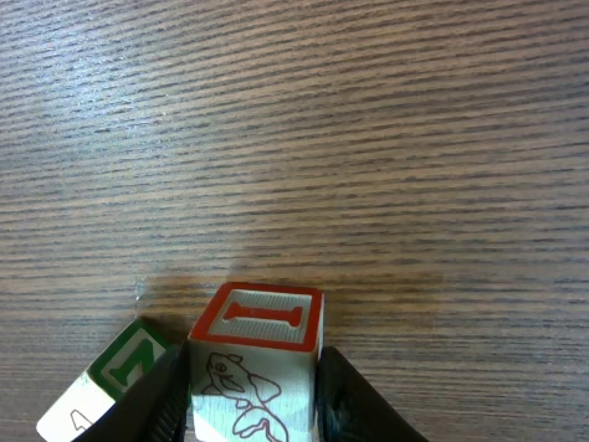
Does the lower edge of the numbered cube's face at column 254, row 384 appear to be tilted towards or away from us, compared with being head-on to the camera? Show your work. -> Normal (right, down, forward): [-0.08, 0.27, -0.96]
Result: away
